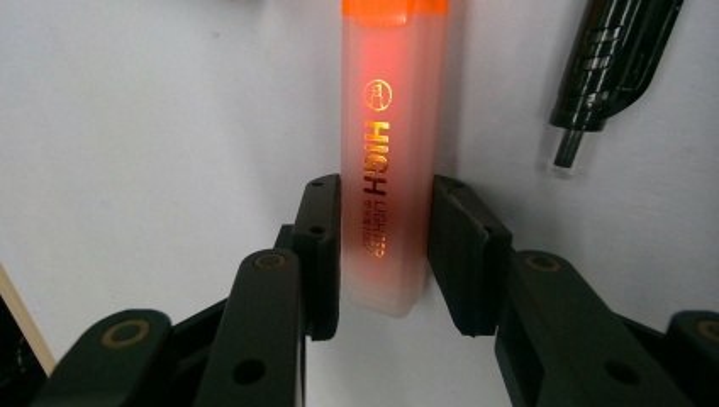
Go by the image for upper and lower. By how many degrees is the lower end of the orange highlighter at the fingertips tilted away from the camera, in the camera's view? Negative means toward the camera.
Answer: 16
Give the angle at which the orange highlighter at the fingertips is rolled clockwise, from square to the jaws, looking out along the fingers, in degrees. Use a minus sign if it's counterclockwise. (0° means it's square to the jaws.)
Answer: 0
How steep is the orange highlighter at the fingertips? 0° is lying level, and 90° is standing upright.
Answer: 2 deg
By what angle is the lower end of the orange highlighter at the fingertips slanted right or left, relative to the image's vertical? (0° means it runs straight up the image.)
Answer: 2 deg left
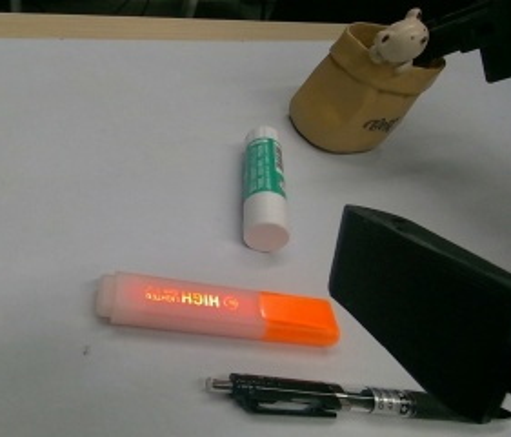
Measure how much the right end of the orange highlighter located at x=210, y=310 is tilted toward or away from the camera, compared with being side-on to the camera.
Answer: 22 deg away from the camera
